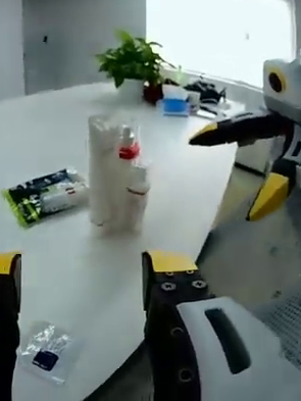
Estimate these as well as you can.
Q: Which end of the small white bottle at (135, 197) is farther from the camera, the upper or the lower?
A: Lower
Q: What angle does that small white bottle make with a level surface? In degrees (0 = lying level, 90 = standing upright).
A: 86 deg
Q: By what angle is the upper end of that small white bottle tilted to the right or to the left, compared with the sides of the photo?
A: Right by 8 deg
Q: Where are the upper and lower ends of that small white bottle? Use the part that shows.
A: (140, 162) and (130, 232)
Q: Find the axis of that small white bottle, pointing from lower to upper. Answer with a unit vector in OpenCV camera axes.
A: [0.14, -0.81, -0.57]
